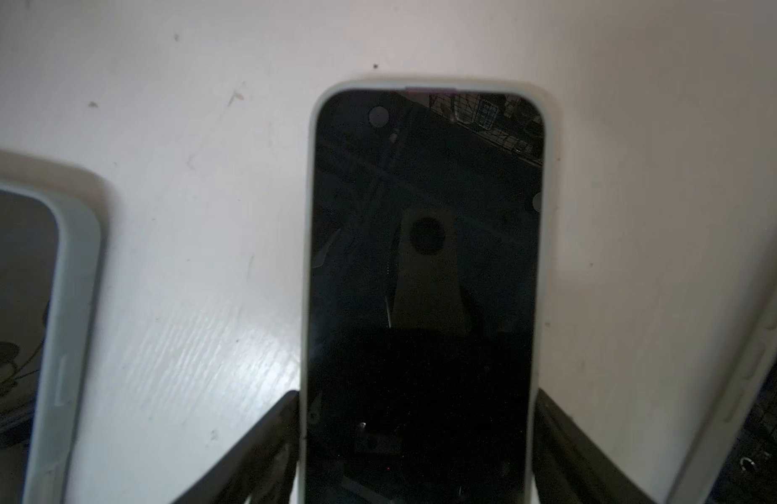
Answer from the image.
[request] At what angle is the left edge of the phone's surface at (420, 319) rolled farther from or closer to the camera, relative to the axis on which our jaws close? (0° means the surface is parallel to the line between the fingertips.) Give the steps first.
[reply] Normal (right, down, forward): x=-0.11, y=0.02, z=-0.99
Line between the fingertips: x=1.00, y=0.00, z=-0.08
Result: 2 degrees farther
